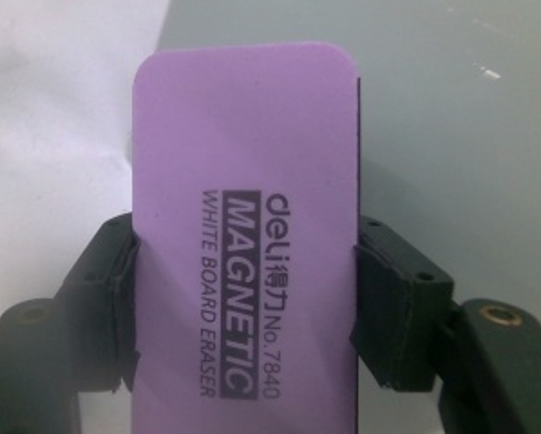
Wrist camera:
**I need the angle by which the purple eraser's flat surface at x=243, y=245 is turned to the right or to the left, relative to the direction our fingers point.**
left by 8 degrees

